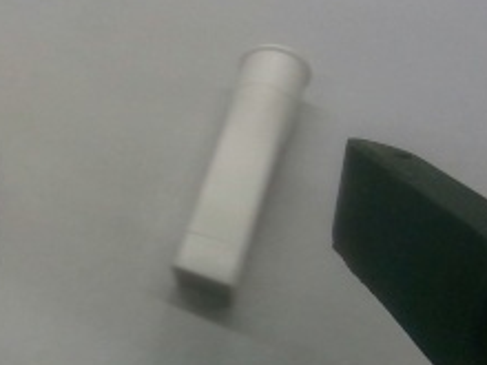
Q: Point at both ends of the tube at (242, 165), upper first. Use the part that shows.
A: (282, 48) and (201, 281)
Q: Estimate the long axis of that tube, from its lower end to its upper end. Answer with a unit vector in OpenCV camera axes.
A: [0.29, -0.85, 0.45]
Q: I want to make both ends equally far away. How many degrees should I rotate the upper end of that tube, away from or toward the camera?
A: Turn it 30° toward the camera
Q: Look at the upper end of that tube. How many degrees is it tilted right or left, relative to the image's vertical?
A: 19° right
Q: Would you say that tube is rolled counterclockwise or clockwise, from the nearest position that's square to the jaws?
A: Clockwise
